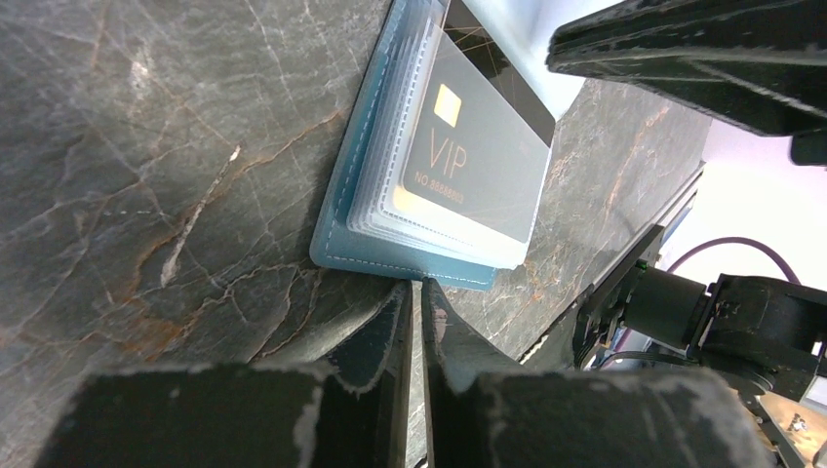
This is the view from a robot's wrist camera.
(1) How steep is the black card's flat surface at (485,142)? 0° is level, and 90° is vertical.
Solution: 8 deg.
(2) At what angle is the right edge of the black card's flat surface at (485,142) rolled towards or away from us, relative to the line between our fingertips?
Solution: Away by 50 deg.
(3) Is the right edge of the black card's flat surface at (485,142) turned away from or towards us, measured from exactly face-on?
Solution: Away.
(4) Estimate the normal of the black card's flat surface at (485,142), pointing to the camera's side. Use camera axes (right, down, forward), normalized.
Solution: [0.76, 0.18, -0.63]
